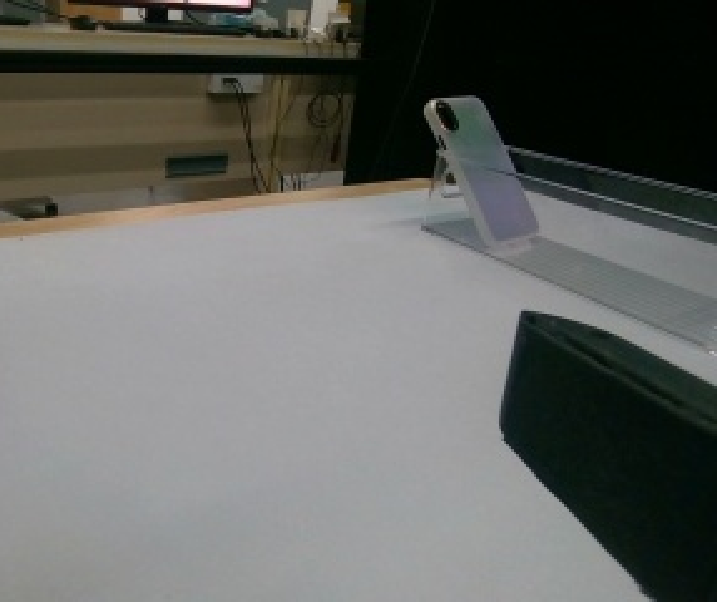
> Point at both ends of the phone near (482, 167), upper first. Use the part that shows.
(447, 91) and (517, 243)
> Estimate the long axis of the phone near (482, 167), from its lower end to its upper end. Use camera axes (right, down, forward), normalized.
(-0.31, -0.93, 0.21)
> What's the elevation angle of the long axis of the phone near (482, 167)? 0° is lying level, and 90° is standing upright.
43°.
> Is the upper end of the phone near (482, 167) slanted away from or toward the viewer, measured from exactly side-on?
Away.
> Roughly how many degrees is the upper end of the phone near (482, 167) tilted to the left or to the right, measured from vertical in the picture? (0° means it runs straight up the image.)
Left by 25°.
